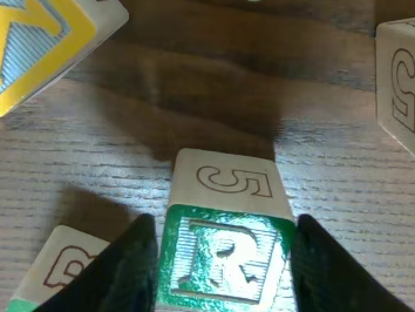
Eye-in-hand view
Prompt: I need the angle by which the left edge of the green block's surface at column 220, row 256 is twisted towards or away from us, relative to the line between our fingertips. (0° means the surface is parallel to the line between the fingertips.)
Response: 1 degree towards us

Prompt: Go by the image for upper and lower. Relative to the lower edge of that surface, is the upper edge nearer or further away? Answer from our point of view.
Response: Nearer

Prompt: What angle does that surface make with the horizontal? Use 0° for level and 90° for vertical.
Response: 10 degrees

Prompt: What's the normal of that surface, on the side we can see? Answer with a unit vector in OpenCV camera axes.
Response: (-0.01, 0.28, -0.96)

